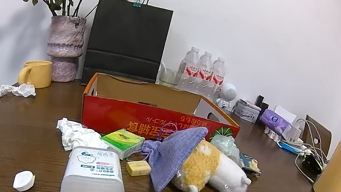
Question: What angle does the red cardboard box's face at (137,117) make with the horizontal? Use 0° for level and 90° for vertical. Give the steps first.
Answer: Normal (right, down, forward): (0.24, 0.34, -0.91)
Up: (0.28, -0.93, -0.21)
Result: 87°

